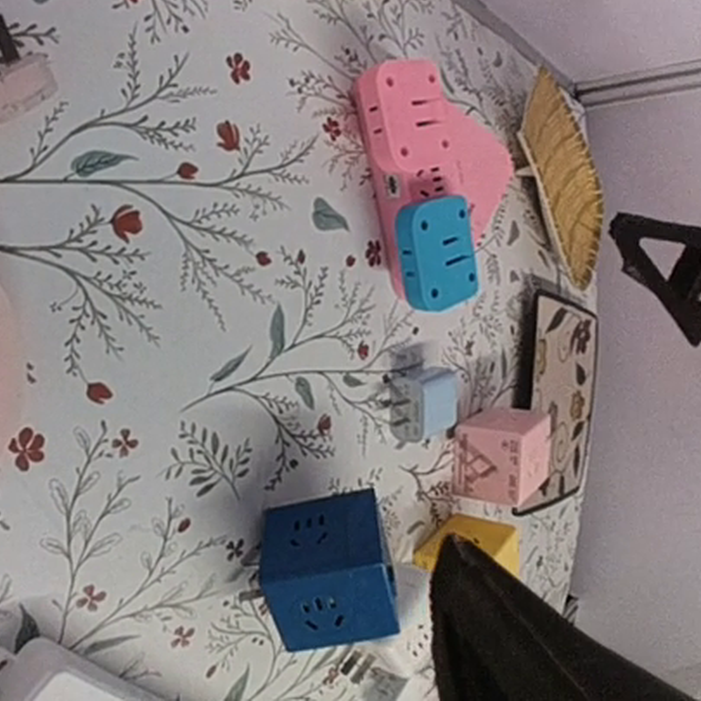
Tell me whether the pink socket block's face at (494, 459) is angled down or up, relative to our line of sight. down
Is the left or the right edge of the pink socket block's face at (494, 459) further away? left
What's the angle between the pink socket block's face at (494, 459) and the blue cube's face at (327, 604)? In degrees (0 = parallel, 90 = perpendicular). 44 deg
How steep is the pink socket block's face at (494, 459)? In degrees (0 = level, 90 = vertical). 90 deg
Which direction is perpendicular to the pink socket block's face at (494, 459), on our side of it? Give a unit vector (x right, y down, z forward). x=-0.64, y=0.12, z=-0.76
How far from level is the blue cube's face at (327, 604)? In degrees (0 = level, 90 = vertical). 49 deg
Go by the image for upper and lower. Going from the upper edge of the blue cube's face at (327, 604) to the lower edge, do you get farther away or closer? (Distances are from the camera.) farther away
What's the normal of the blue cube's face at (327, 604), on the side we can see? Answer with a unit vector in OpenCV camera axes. x=0.06, y=0.35, z=-0.93
